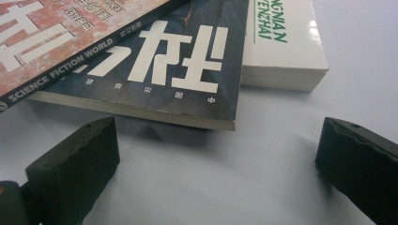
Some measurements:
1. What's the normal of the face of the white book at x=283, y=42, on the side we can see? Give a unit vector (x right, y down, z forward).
(-0.03, -0.48, -0.87)
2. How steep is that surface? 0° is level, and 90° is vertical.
1°
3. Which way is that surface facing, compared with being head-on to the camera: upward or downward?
Up
